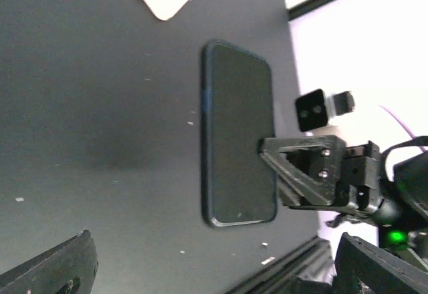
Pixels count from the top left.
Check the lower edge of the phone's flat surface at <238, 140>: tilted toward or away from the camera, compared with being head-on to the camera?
toward the camera
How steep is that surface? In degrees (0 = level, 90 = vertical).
12 degrees
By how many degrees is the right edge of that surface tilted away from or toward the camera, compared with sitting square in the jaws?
away from the camera by 41 degrees
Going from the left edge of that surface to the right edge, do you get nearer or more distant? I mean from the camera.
more distant
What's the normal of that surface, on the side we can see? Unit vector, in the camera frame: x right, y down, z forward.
[0.65, -0.16, -0.75]
